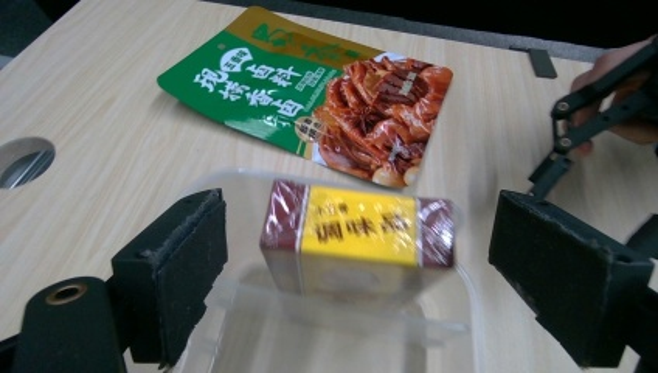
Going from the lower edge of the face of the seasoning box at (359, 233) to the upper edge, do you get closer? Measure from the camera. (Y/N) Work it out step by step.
Normal (right, down, forward): (0.00, -0.44, -0.90)
Result: N

